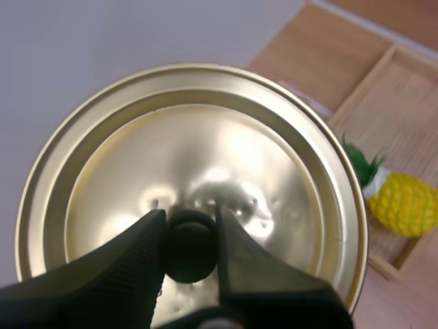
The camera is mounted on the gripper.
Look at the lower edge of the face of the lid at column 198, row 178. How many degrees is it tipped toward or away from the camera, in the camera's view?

0 degrees.

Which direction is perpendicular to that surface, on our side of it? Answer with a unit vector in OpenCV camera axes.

(-0.02, -0.05, -1.00)

